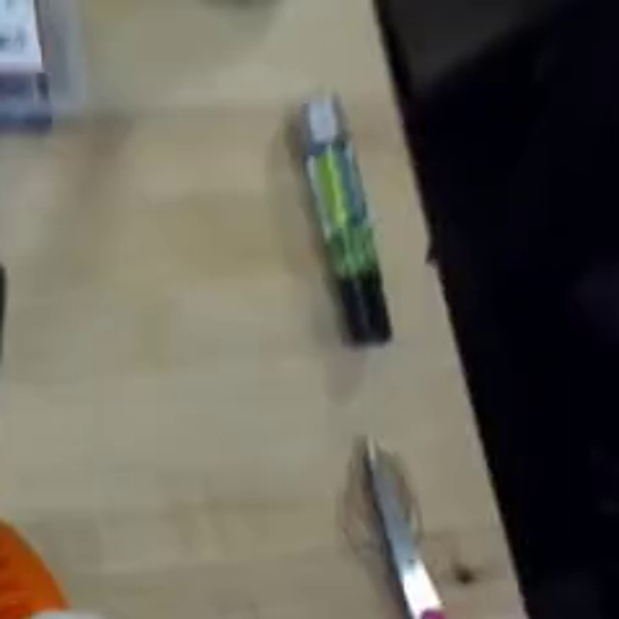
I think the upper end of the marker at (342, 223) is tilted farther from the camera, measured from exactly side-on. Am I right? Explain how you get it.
Ends: upper (309, 99); lower (373, 345)
Axis, lower to upper (right, down, forward): [-0.24, -0.94, 0.23]
Result: yes

